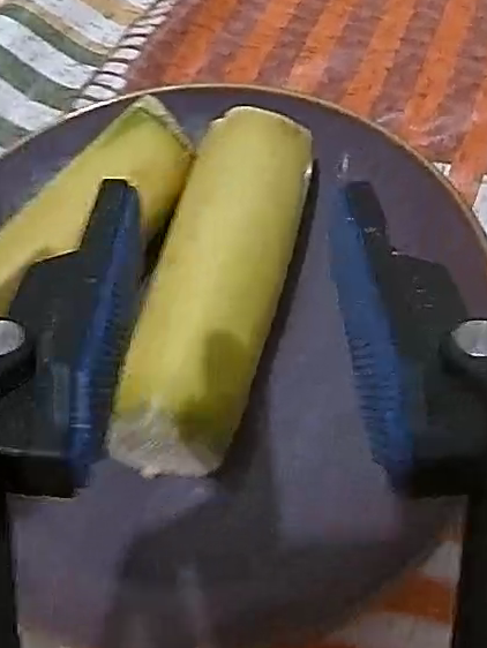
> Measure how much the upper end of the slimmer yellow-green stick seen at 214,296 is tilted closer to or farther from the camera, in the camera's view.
Farther from the camera by 22°
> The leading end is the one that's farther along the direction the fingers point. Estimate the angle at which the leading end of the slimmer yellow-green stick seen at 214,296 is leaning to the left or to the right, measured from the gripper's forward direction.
To the right by 19°
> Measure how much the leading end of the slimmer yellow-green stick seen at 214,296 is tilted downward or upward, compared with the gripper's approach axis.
Upward by 32°
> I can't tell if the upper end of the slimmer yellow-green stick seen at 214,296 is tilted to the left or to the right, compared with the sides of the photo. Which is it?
To the right
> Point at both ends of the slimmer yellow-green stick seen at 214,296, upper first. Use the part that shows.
273,112 and 152,476
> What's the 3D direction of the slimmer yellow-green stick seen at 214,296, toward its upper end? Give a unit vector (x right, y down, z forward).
x=0.27, y=-0.91, z=0.32
